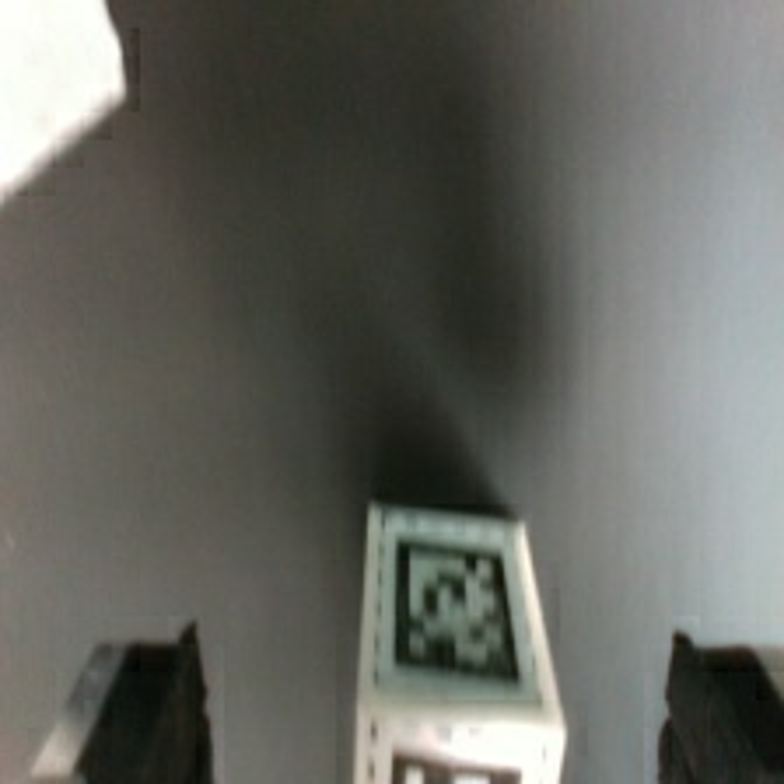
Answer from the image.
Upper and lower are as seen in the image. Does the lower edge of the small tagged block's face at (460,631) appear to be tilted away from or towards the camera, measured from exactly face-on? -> Towards the camera
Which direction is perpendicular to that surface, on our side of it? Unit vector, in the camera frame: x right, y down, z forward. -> (0.06, -0.90, -0.43)
